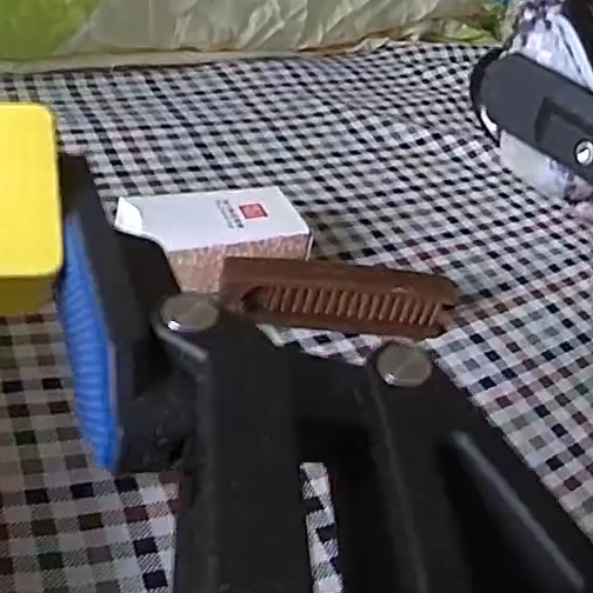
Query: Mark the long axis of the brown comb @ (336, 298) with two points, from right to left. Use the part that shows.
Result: (456, 312) and (216, 279)
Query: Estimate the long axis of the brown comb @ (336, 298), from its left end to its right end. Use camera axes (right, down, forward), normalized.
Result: x=0.96, y=0.18, z=0.20
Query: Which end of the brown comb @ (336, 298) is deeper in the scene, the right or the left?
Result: The right end.
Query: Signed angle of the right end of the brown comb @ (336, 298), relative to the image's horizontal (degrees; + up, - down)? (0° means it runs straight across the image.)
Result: -8
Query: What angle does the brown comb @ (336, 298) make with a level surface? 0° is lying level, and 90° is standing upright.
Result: 2 degrees.
